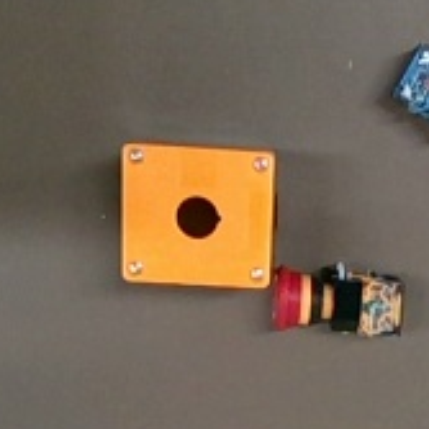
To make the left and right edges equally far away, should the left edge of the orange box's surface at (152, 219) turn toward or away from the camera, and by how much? turn it 8 degrees toward the camera
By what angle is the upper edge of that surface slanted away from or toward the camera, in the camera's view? 6 degrees toward
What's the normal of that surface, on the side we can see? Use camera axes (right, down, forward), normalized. [-0.08, 0.10, -0.99]
